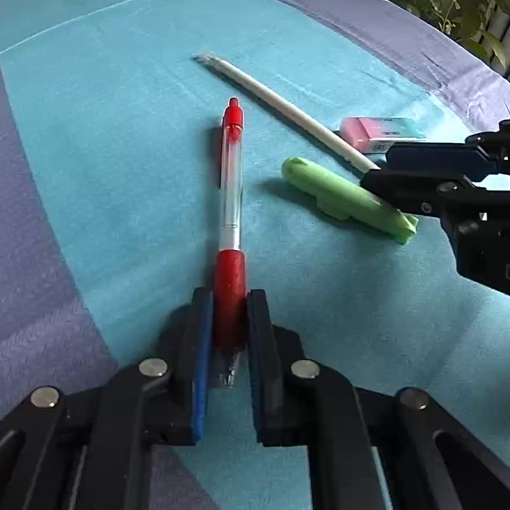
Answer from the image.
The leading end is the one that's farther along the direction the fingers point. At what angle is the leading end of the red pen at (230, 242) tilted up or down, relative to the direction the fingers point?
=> up by 36°
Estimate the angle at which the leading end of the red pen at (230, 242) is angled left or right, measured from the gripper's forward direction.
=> 0°
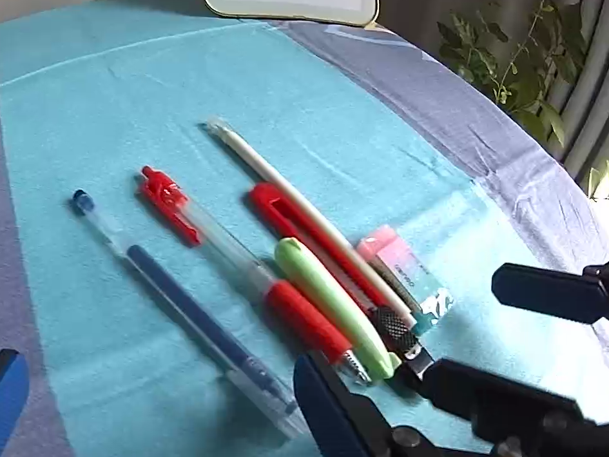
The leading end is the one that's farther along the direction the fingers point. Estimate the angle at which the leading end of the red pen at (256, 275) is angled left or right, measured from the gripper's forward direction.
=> left by 39°
